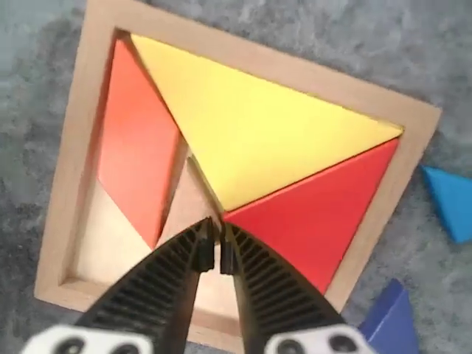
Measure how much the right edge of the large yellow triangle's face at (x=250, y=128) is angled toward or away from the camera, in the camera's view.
Toward the camera by 1 degree.
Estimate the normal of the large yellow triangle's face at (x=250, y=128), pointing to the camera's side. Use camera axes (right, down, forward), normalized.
(-0.05, 0.24, -0.97)
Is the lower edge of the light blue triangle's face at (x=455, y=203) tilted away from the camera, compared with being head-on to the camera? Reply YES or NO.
YES
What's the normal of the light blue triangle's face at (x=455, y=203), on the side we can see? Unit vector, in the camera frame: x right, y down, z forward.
(-0.06, 0.32, -0.95)
